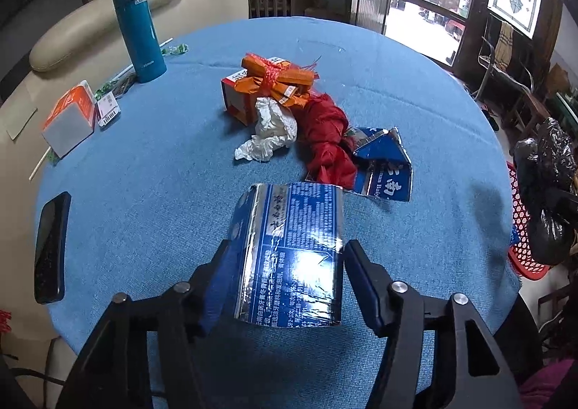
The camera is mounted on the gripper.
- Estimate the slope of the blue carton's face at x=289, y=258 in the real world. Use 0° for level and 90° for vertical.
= 2°.
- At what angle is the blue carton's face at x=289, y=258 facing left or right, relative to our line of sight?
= 0°.
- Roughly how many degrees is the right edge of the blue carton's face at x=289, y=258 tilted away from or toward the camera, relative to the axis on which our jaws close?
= 1° toward the camera.
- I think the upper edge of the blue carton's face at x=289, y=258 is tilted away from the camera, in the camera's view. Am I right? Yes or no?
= Yes.
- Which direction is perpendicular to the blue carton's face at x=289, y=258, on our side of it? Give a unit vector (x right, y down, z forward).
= [-0.01, -0.47, -0.88]
